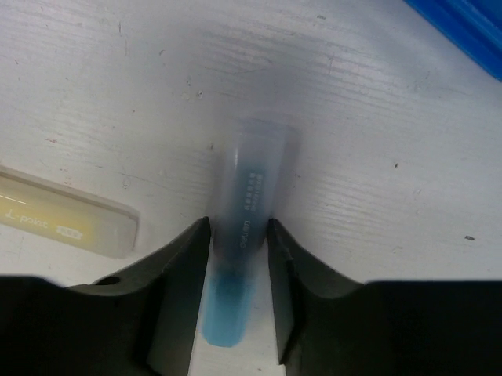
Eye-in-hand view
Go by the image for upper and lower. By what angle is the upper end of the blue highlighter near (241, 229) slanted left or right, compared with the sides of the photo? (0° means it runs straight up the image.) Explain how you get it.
Ends: upper (263, 120); lower (218, 346)
Result: Right by 11°.

